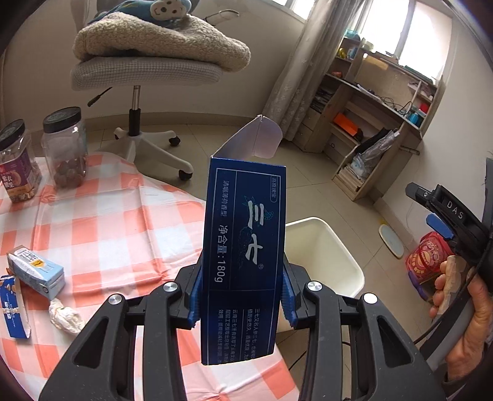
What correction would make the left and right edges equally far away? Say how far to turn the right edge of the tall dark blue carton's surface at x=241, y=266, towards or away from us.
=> Turn it towards us by 10 degrees.
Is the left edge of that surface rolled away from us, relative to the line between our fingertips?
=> Nope.
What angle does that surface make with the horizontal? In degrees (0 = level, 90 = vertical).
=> 38 degrees.
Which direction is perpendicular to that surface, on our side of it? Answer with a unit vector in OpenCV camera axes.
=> [0.20, -0.12, -0.97]
